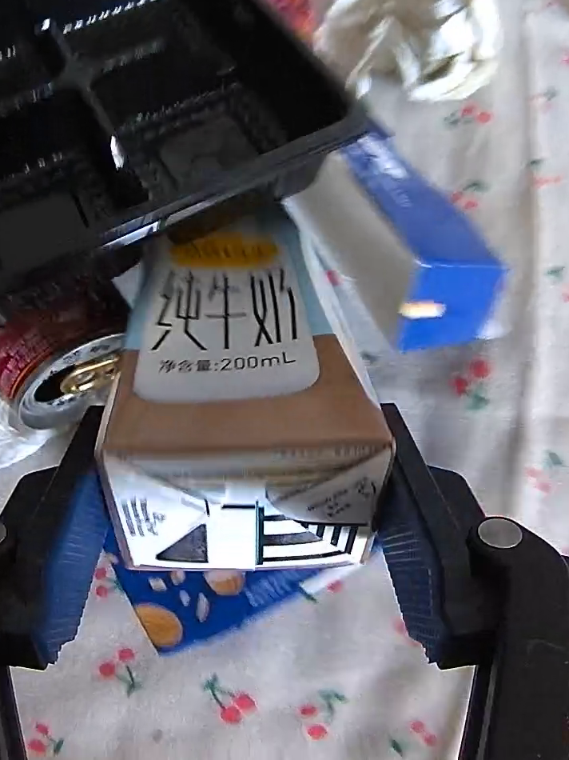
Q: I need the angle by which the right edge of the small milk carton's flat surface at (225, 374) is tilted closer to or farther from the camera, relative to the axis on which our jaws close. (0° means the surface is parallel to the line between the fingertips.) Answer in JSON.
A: {"direction": "closer", "degrees": 3}
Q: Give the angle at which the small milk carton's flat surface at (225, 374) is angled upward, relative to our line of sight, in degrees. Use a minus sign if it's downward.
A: 48
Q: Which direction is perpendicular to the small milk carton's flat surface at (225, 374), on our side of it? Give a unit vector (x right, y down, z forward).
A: (0.00, -0.74, -0.68)
